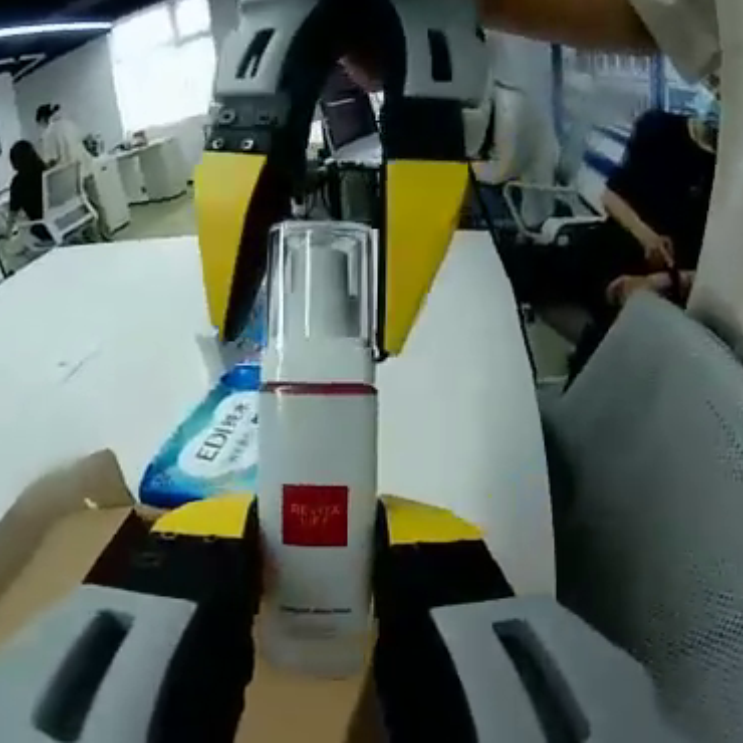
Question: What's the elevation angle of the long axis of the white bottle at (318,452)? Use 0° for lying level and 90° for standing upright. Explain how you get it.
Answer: Ends: lower (316,675); upper (321,223)
Axis, upper to lower (right, down, forward): (0.01, 1.00, -0.08)
Up: (-0.06, -0.77, -0.63)
Result: 46 degrees.

